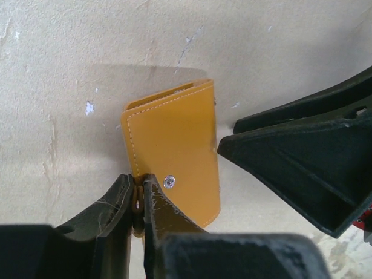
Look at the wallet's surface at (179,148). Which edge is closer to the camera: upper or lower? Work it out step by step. Normal (right, down, forward): (0.70, 0.20, -0.69)
Result: The upper edge.
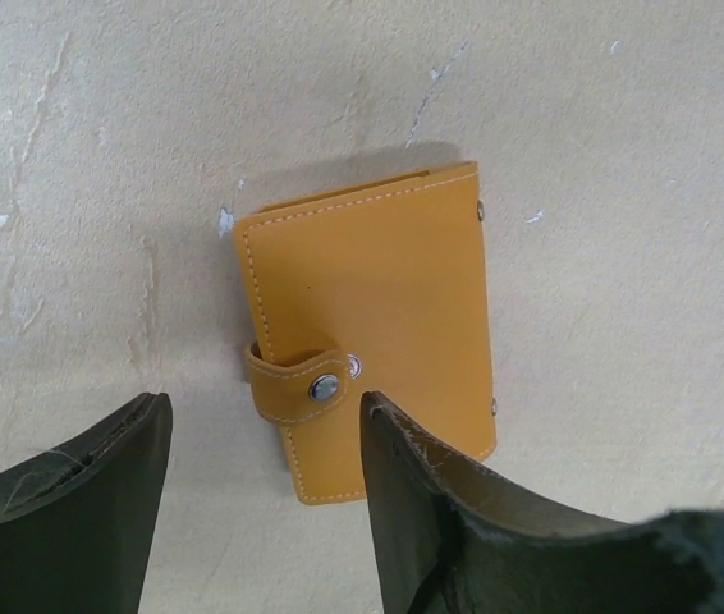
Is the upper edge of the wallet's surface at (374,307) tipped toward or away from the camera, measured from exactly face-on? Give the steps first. Normal (right, down, forward): (0.36, 0.29, -0.89)
Result: Toward the camera.
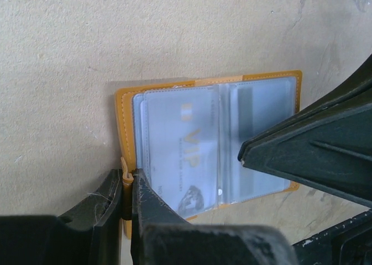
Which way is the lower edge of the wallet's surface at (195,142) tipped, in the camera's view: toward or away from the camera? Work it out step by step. Normal (right, down, forward): (0.55, 0.16, -0.82)
Result: Away from the camera.
